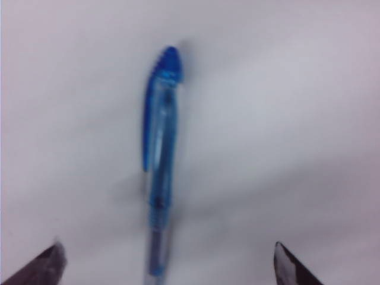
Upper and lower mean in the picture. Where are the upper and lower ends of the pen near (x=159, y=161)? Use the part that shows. (x=162, y=45) and (x=156, y=284)
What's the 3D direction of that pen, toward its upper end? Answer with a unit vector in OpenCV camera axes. (0.06, -0.93, -0.37)
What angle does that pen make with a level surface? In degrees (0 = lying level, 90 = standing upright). 2°
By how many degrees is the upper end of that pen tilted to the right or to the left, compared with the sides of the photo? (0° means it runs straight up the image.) right by 2°
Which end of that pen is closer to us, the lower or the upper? upper
